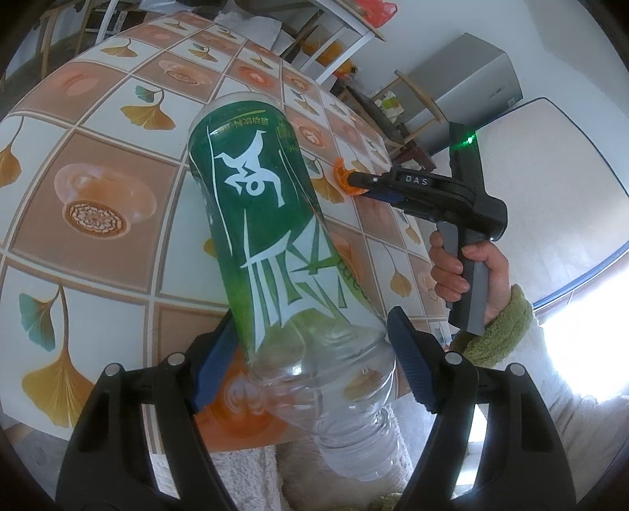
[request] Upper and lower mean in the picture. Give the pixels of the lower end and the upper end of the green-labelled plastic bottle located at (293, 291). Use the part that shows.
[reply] (374, 479) and (229, 94)
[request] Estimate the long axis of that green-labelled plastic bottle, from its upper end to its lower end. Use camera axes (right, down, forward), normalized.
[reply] [0.35, 0.93, -0.08]
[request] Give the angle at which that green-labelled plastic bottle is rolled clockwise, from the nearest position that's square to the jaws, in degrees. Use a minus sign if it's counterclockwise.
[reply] -22
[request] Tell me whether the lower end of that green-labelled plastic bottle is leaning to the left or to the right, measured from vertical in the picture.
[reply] To the right.
